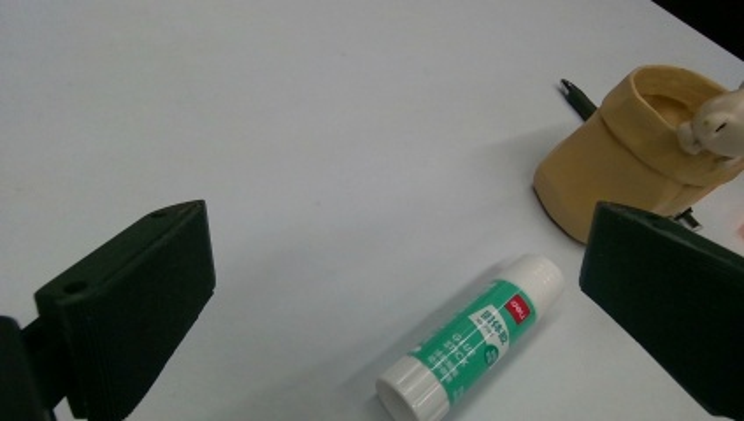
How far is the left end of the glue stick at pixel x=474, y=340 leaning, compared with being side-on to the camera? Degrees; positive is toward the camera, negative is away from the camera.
33
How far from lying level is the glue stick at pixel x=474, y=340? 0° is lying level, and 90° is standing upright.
0°
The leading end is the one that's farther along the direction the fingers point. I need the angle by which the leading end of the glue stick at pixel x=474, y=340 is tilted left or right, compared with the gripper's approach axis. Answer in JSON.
{"direction": "right", "degrees": 52}
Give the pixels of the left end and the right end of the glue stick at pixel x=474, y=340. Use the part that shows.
x=391, y=415 and x=554, y=265
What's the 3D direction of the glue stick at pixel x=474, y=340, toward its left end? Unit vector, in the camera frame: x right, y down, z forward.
x=-0.76, y=0.41, z=-0.49
